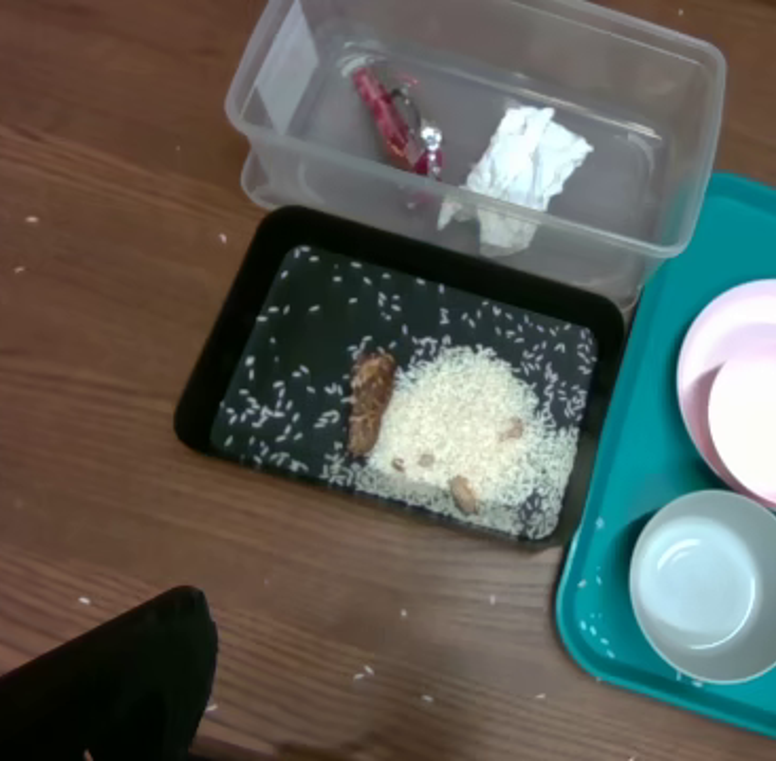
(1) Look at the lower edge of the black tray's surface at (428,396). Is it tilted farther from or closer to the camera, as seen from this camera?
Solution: closer
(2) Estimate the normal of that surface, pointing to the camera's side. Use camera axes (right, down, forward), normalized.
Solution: (-0.07, -0.31, -0.95)
